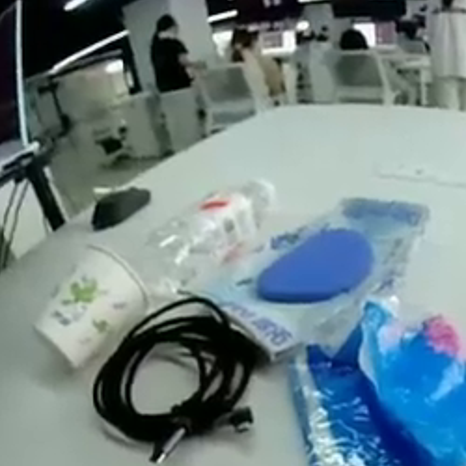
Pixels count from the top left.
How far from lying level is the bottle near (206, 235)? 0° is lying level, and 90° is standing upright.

1°.

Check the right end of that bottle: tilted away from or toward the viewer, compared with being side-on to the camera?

Away.

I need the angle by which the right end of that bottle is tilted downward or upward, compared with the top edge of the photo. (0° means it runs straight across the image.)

Up by 37°.

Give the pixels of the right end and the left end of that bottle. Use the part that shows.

(272, 187) and (141, 286)

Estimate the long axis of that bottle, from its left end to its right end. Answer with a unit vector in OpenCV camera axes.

(0.60, -0.48, 0.64)

